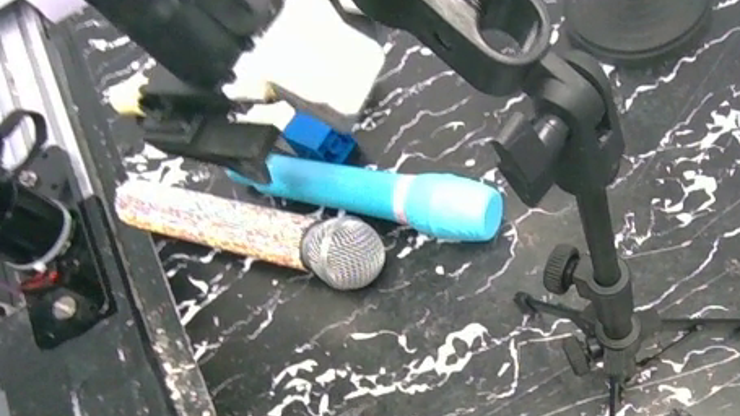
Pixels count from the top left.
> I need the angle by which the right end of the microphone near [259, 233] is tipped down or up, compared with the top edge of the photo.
Down by 15°.
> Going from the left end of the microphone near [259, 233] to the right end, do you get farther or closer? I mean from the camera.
Closer.
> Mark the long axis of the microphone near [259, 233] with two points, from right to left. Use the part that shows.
[383, 266] and [115, 195]
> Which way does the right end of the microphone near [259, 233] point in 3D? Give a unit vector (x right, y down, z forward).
x=0.80, y=0.17, z=-0.58
